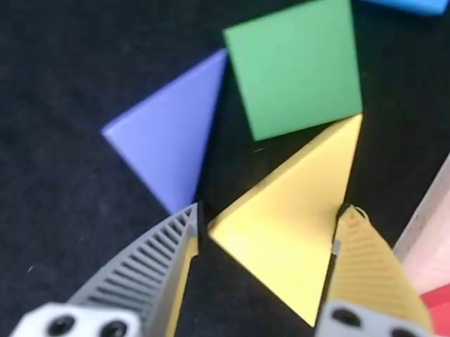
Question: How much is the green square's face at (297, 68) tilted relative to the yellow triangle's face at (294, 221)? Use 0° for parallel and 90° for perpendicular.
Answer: 3 degrees

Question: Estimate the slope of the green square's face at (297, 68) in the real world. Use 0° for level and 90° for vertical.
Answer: 1 degree

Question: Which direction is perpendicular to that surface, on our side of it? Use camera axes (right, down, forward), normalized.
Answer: (0.01, 0.42, -0.91)

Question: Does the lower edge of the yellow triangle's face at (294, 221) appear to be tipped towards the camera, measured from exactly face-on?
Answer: no

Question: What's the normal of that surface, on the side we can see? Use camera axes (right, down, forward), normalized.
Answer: (0.05, 0.41, -0.91)

